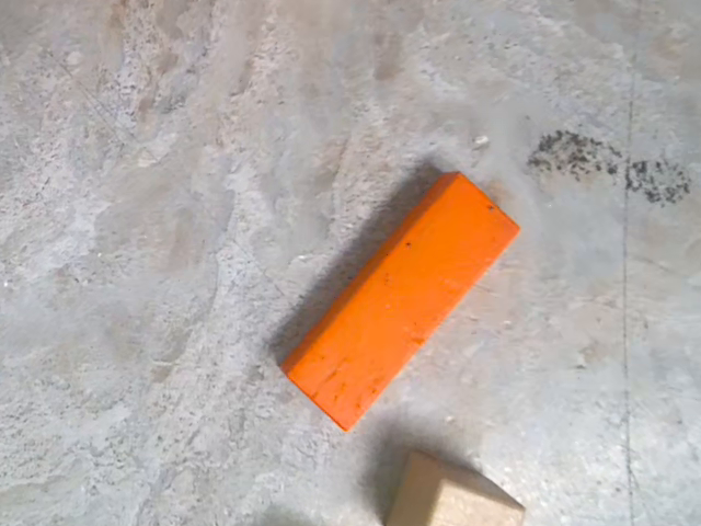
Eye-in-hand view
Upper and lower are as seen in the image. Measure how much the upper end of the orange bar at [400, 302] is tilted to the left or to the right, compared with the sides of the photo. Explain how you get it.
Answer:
Ends: upper [486, 194]; lower [317, 405]
Result: right by 39 deg
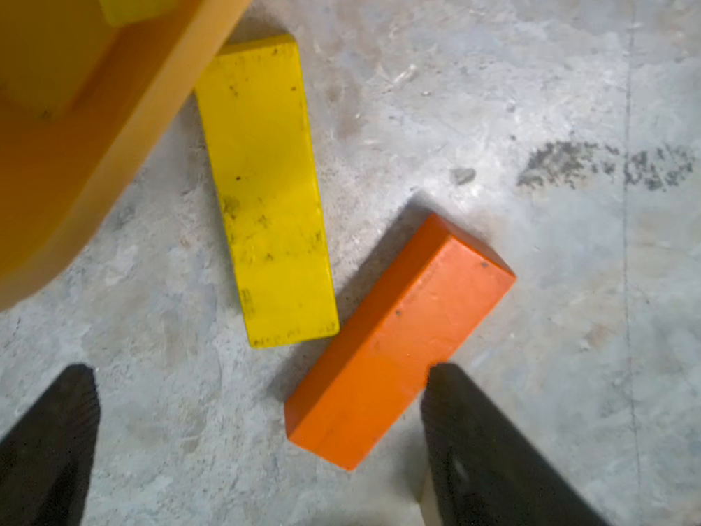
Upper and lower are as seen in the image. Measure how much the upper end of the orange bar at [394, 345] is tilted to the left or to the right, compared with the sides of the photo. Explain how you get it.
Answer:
Ends: upper [479, 240]; lower [303, 458]
Result: right by 39 deg
